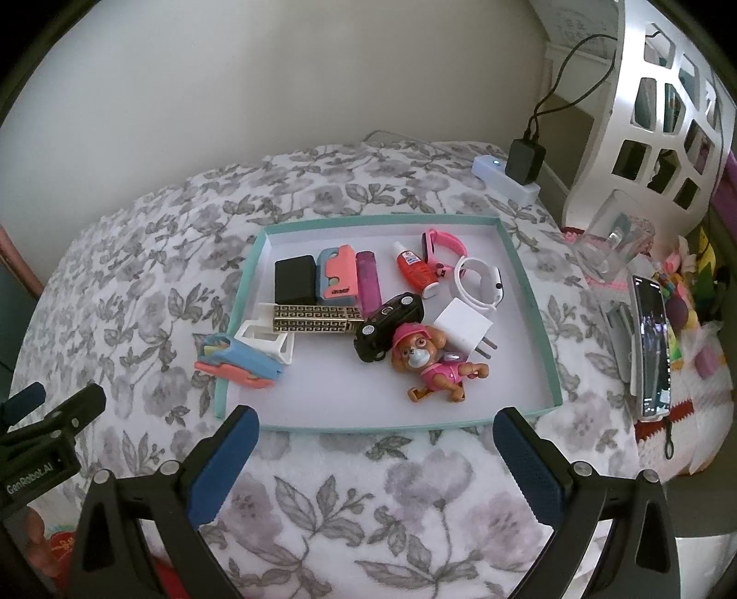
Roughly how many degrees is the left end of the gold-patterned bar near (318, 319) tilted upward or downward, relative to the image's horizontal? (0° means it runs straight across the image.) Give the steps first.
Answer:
Ends: left (273, 317); right (363, 321)
Result: 3° up
